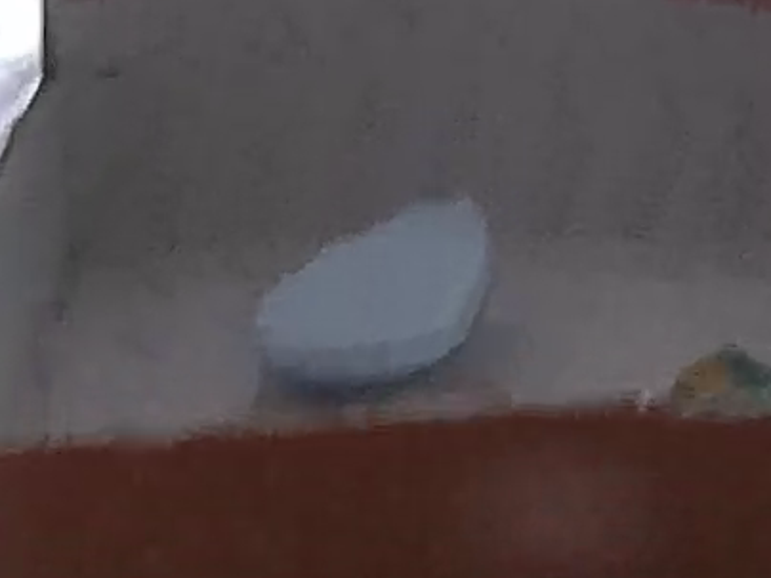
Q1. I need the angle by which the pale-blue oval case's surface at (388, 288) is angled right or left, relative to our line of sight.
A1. Right by 4 degrees

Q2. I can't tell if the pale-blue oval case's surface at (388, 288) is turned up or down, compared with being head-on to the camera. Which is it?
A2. Up

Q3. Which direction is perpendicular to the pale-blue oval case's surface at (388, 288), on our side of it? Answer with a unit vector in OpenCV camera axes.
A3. (0.03, -0.89, -0.46)

